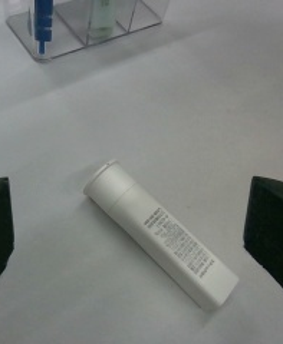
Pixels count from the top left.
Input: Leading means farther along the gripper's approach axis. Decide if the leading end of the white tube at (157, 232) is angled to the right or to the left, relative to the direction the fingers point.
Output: Left.
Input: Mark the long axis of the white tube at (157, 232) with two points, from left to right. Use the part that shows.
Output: (97, 172) and (225, 299)
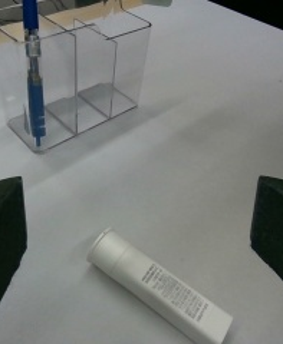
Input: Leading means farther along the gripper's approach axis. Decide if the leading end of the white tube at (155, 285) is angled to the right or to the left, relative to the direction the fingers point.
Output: Left.
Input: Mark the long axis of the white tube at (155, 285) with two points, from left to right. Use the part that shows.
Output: (94, 242) and (226, 335)
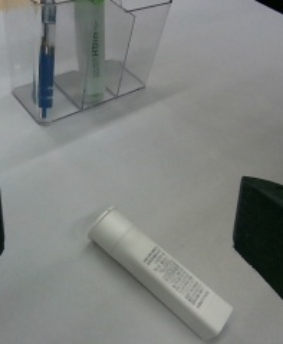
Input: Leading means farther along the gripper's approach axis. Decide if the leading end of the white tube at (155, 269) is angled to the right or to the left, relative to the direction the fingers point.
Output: Left.
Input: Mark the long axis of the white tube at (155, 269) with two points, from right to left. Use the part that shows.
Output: (223, 328) and (98, 217)
